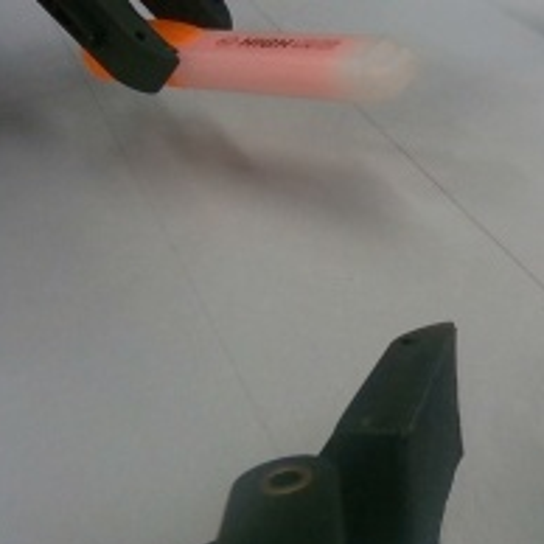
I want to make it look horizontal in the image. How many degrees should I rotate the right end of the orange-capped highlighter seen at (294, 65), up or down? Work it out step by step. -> Ends: right (413, 74); left (158, 55)
Result: turn it up by 4 deg
